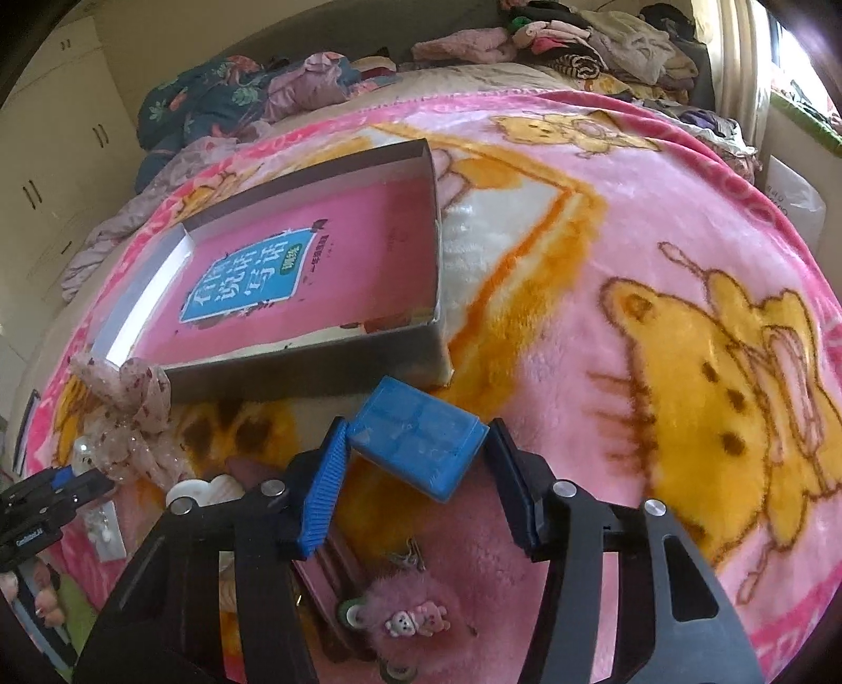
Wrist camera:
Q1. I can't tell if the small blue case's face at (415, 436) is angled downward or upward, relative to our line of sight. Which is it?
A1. Up

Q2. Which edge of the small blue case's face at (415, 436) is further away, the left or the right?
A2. Left

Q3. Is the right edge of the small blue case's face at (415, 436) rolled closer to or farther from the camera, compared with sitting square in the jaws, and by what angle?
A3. Closer by 11°

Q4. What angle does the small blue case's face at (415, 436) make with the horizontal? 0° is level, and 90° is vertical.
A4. 1°

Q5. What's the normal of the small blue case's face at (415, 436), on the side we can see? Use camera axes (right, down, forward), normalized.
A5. (-0.17, -0.60, -0.78)

